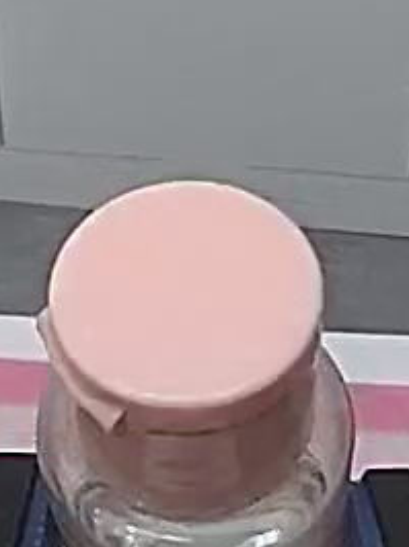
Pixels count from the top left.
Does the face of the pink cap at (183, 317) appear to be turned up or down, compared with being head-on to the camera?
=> up
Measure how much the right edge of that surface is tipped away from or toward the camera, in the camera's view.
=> 0 degrees
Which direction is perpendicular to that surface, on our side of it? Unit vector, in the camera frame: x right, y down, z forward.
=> (0.02, -0.53, -0.85)
